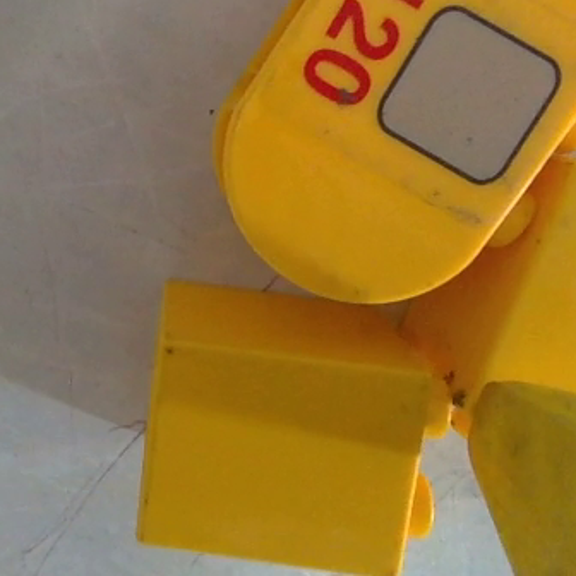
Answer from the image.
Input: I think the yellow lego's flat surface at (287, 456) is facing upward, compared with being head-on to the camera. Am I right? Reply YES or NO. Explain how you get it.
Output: Normal (right, down, forward): x=0.14, y=0.28, z=-0.95
Result: NO
